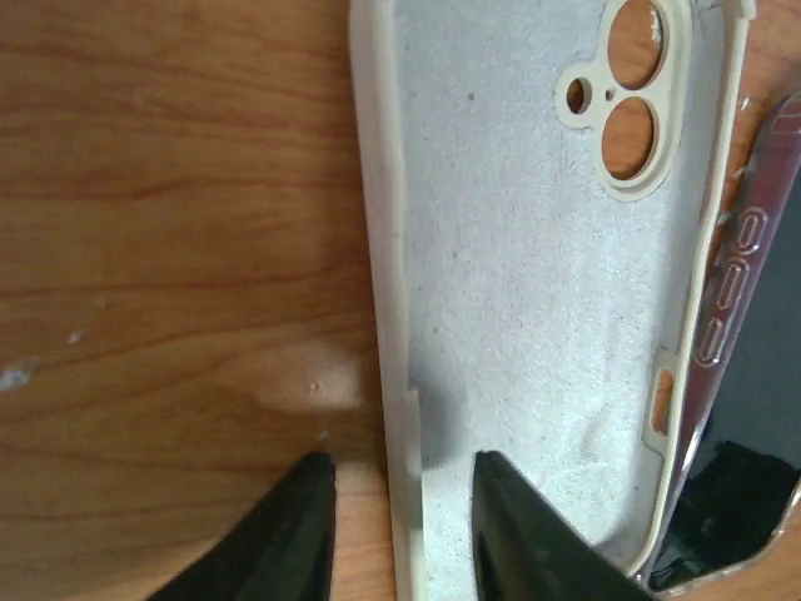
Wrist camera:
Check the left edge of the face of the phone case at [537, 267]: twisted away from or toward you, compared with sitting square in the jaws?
Toward.

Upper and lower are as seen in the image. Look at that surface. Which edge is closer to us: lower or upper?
Upper.

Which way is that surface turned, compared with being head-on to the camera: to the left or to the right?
Right.

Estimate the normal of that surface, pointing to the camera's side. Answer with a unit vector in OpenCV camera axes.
[0.41, 0.29, -0.86]

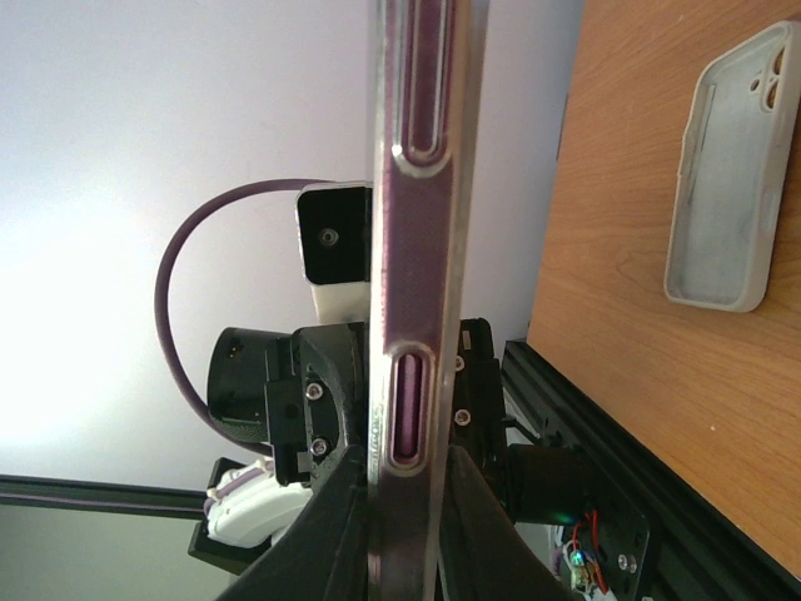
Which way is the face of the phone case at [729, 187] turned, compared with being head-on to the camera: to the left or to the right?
Left.

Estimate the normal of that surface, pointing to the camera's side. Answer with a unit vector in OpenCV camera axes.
[-0.99, -0.12, -0.07]

